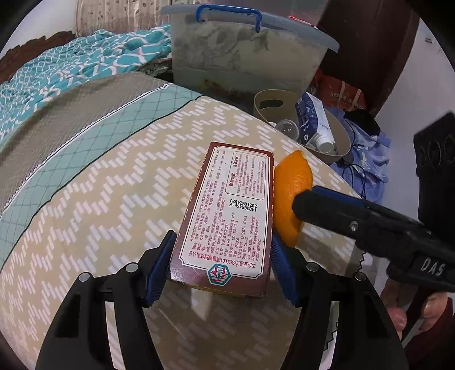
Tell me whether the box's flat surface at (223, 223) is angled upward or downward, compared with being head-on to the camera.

Up.

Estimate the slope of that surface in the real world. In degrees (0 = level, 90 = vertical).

4°.

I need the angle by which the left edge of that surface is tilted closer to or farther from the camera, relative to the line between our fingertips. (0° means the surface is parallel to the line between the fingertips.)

3° closer.

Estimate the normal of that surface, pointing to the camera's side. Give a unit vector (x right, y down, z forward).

(0.08, -0.60, -0.79)

